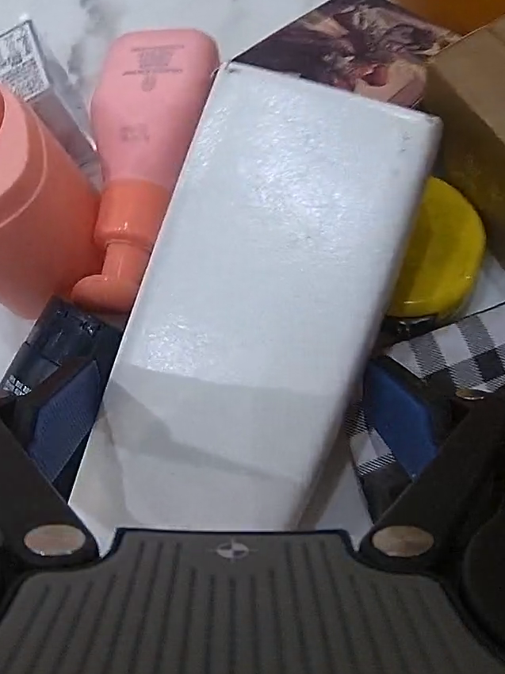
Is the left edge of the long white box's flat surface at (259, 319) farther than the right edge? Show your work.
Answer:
Normal (right, down, forward): [-0.18, 0.07, -0.98]
Result: Yes
